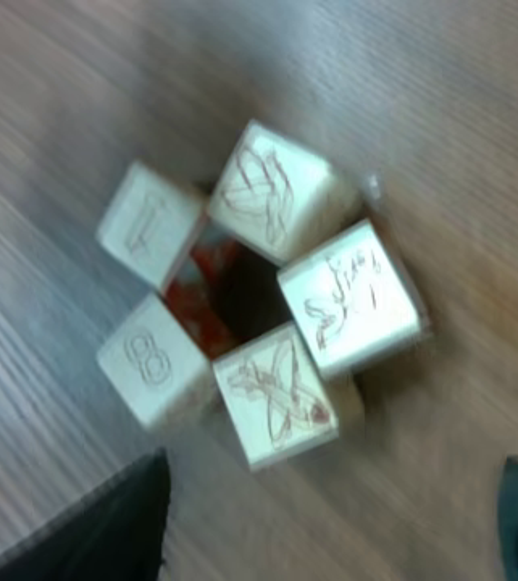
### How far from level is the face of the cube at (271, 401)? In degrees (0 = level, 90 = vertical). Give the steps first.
Normal (right, down, forward): x=-0.45, y=-0.06, z=-0.89
Up: x=-0.44, y=-0.05, z=-0.90
Result: 1 degree.

